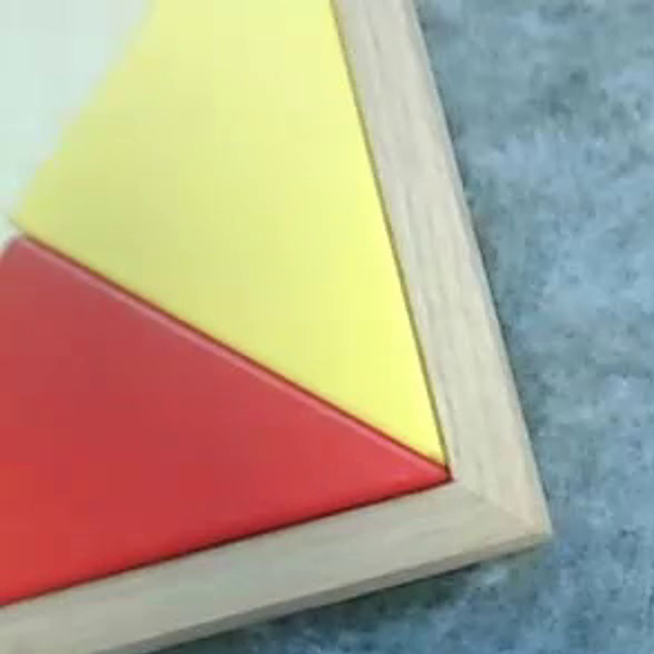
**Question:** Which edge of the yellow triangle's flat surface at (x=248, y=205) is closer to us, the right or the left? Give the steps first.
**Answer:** Normal (right, down, forward): (-0.32, -0.33, -0.89)
Result: The right edge.

